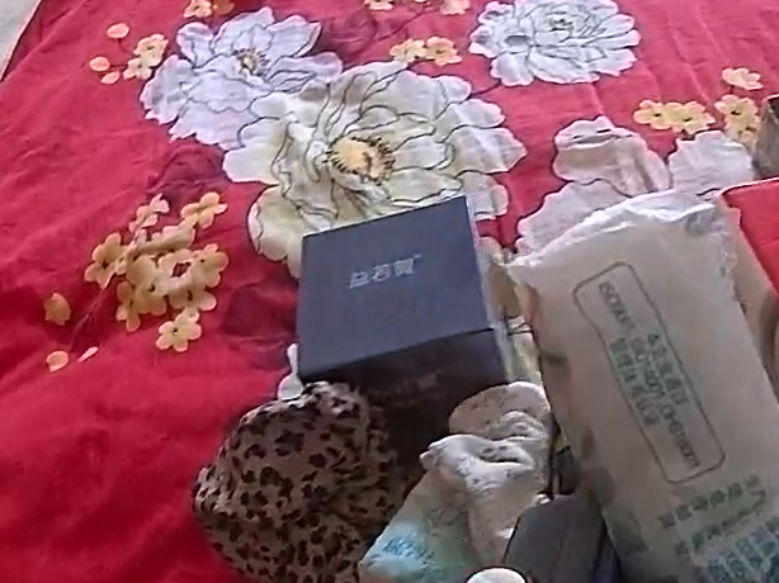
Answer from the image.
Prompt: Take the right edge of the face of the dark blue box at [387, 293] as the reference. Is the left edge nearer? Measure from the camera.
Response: Nope

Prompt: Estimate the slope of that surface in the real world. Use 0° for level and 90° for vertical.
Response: 7 deg

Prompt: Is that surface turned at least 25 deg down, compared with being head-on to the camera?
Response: Nope

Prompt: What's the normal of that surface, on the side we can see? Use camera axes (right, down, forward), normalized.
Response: x=-0.30, y=-0.64, z=-0.71

